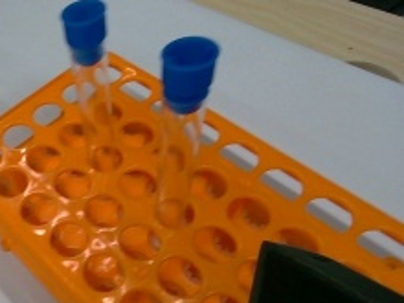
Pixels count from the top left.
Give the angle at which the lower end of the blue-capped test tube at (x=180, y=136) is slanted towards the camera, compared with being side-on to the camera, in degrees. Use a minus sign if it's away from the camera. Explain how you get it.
Ends: lower (x=168, y=226); upper (x=193, y=37)
Axis, upper to lower (right, down, forward): [-0.10, 0.57, 0.82]
Result: -57
